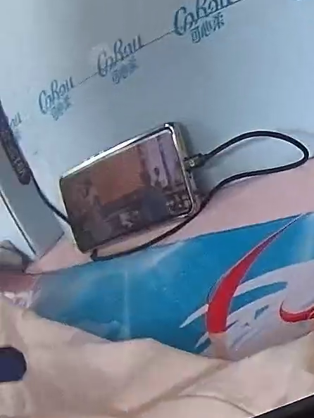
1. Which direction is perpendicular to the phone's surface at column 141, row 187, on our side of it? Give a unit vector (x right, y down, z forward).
[-0.60, 0.23, -0.77]
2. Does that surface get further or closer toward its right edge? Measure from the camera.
closer
